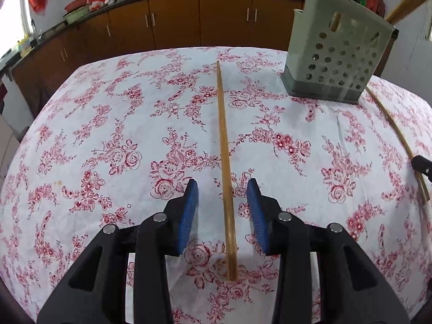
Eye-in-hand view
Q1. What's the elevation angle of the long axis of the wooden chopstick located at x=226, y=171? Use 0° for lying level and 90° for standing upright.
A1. 0°

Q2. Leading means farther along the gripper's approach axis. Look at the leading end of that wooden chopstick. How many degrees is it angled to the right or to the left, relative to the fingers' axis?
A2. 3° left

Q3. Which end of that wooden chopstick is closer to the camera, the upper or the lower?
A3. lower

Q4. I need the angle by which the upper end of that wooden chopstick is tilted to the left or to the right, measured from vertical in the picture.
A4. 4° left

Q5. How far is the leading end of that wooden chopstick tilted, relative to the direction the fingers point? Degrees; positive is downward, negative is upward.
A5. -36

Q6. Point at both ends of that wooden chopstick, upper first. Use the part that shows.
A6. x=218, y=60 and x=233, y=280

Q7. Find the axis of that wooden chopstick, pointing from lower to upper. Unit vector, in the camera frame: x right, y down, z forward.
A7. x=-0.03, y=-0.85, z=0.52

